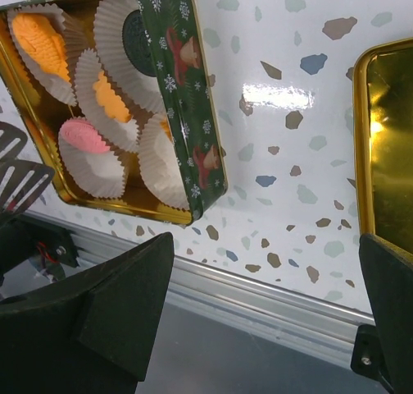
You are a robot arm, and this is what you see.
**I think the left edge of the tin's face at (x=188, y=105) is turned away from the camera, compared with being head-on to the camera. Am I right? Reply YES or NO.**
NO

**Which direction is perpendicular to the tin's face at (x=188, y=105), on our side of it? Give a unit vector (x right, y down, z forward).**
[0.83, 0.11, -0.55]

